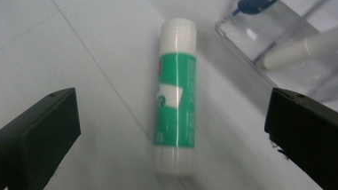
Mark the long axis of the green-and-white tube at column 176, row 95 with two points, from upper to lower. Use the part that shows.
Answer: column 180, row 19 and column 171, row 174
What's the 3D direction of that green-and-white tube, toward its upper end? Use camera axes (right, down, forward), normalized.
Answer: x=0.07, y=-0.98, z=0.20
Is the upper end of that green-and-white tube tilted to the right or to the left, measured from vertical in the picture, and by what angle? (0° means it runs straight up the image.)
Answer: to the right by 3°
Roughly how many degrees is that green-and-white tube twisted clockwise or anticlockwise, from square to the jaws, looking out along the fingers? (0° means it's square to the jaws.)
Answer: clockwise by 5°
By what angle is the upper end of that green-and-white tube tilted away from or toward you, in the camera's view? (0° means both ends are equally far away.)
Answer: away from me by 14°
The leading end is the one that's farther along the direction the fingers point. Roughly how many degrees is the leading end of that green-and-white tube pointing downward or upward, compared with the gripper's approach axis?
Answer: upward by 57°
